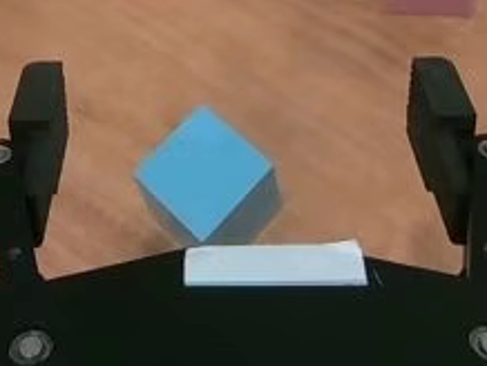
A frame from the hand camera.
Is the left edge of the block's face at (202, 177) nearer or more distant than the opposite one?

more distant

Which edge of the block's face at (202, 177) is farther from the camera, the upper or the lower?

the upper edge

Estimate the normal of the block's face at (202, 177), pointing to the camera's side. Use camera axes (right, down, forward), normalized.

x=-0.11, y=-0.38, z=-0.92

